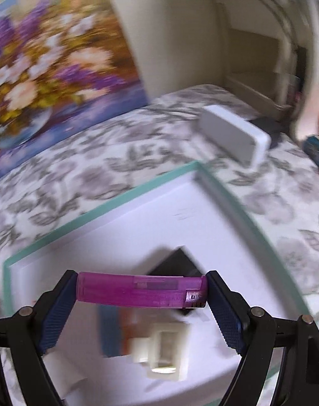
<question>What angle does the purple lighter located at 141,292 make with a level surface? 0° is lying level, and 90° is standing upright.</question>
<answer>6 degrees.</answer>
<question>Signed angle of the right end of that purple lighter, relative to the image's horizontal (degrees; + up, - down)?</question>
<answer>-4</answer>
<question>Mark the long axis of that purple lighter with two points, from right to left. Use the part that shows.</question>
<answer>206,294 and 76,284</answer>
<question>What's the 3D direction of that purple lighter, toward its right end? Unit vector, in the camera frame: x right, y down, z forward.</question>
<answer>(1.00, 0.01, -0.06)</answer>
